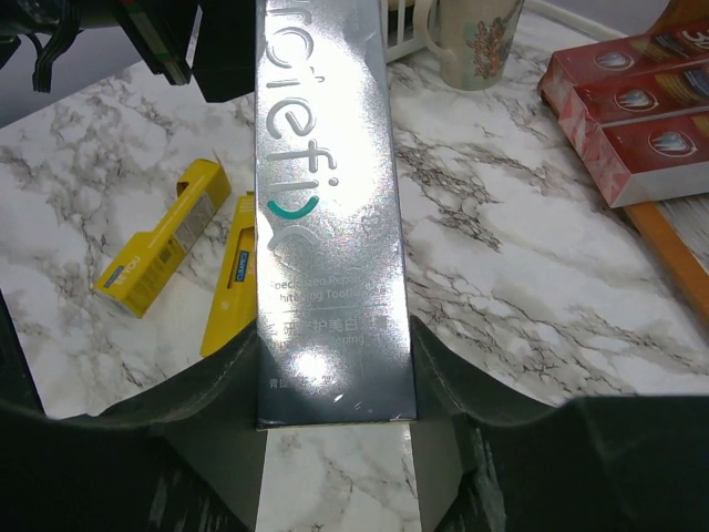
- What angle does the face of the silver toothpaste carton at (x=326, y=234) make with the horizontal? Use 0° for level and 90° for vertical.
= 18 degrees
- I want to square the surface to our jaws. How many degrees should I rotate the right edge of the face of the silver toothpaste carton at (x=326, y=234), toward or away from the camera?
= turn it away from the camera by 1 degree
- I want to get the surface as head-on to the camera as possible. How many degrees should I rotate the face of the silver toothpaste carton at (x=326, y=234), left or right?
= turn it right by 5 degrees
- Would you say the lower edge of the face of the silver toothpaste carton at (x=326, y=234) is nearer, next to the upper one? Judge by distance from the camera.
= yep
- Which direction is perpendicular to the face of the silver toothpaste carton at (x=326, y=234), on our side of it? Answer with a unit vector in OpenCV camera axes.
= (-0.03, -0.27, -0.96)
